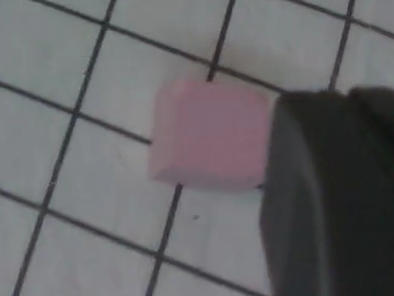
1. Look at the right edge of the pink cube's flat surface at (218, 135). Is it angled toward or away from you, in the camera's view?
away
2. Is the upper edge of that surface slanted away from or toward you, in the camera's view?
away
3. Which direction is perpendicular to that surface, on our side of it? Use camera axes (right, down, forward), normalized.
x=0.25, y=-0.16, z=-0.96
